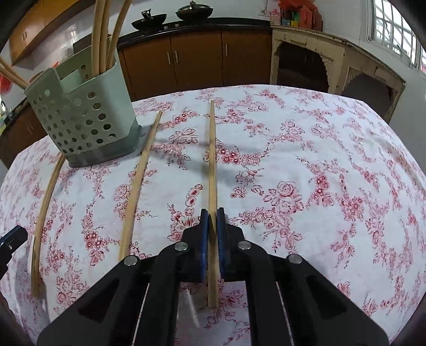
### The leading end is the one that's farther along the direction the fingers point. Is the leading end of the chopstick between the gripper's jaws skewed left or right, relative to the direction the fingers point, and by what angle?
0 deg

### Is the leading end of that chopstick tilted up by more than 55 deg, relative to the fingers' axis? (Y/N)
N

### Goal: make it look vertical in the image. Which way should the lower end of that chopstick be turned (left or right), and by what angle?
0 deg

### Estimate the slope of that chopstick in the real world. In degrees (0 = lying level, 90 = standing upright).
1 deg

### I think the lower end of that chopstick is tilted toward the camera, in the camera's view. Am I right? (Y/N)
Y

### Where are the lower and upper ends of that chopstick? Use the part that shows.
column 213, row 308 and column 212, row 100

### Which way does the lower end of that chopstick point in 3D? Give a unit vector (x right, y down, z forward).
x=0.00, y=0.77, z=-0.64

